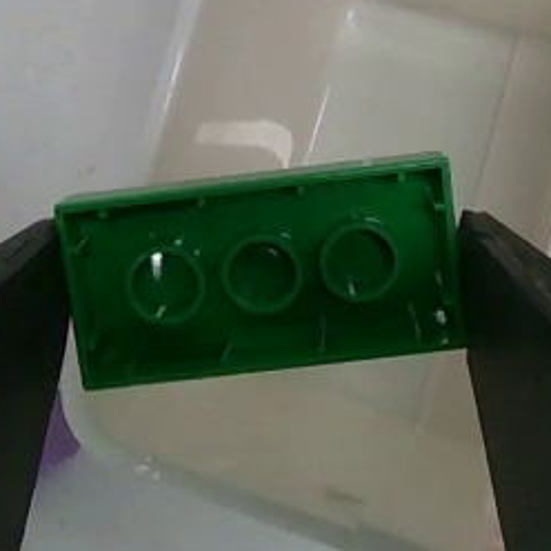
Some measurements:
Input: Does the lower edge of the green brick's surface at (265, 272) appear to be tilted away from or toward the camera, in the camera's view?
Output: away from the camera
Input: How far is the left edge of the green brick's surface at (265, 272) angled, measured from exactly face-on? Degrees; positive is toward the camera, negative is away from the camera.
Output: -3
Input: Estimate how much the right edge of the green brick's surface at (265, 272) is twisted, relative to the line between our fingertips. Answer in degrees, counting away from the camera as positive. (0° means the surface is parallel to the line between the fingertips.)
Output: -1
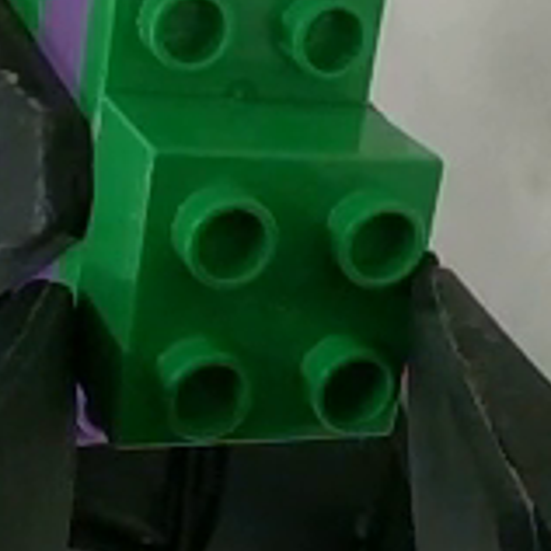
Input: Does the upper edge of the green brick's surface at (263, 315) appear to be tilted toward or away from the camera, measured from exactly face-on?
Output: toward the camera
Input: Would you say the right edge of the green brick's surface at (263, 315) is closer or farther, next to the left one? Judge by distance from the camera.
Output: farther
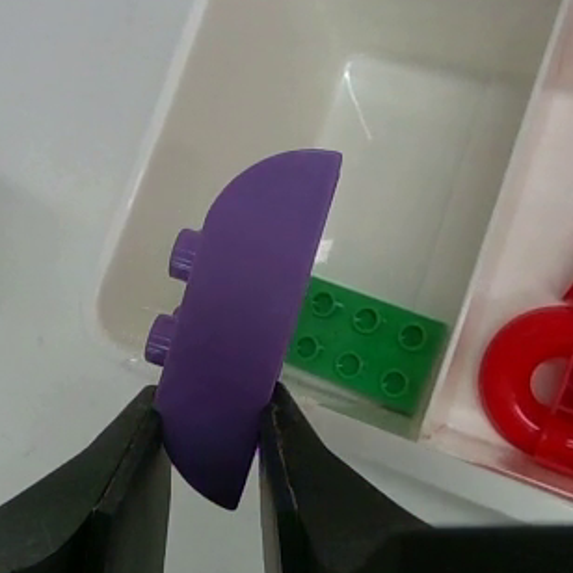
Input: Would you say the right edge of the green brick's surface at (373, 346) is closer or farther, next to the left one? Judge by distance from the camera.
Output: closer
